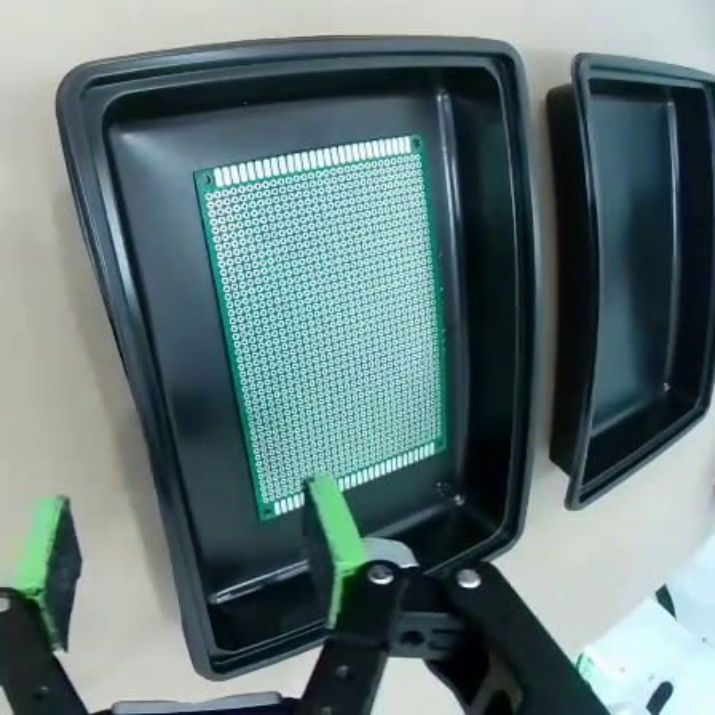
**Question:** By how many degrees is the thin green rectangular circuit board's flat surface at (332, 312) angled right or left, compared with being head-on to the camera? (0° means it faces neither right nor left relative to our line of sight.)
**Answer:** 29° right

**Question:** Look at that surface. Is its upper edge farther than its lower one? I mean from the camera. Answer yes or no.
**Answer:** no

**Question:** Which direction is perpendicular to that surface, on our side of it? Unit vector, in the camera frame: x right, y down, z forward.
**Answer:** (0.51, 0.28, -0.81)

